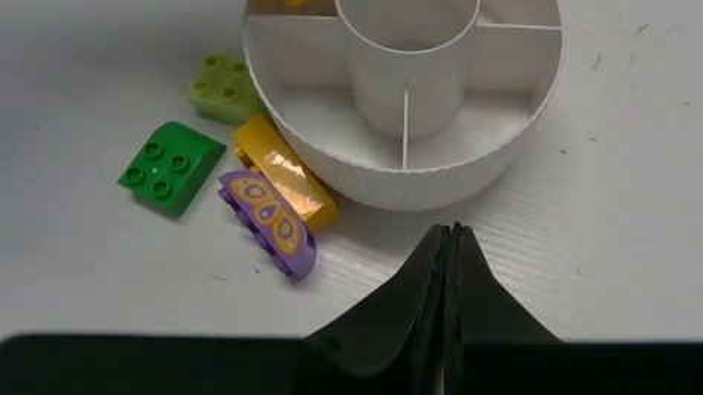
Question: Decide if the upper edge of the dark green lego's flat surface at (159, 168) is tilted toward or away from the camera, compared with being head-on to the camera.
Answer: away from the camera

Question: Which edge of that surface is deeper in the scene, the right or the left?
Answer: the left edge

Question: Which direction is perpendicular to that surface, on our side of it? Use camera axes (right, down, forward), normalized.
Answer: (-0.09, -0.27, -0.96)

